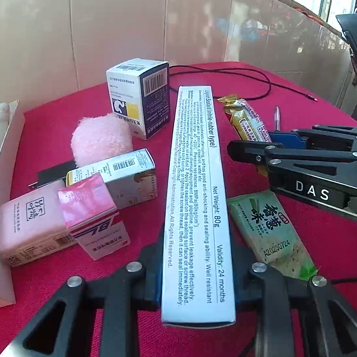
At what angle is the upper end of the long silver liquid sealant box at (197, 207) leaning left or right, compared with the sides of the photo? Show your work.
Ends: upper (195, 86); lower (198, 328)
Result: left by 1 degree
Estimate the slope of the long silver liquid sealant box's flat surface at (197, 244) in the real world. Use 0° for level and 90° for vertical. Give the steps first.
Normal (right, down, forward): [-0.08, -0.61, -0.79]
Up: [0.01, -0.67, -0.75]
Result: 7 degrees
